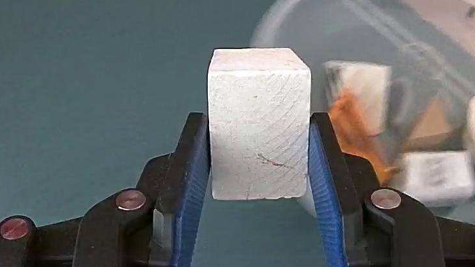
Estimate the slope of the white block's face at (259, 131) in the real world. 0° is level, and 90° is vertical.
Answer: 53°
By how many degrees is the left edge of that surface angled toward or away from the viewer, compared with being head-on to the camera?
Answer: Toward the viewer by 4°
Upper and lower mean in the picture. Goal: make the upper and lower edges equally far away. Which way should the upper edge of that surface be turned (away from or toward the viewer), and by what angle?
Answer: Turn it away from the viewer by 22°
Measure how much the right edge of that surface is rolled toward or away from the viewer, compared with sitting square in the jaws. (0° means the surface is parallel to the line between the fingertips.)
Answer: Away from the viewer by 3°
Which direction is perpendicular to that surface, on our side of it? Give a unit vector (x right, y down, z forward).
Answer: x=0.00, y=0.39, z=-0.92
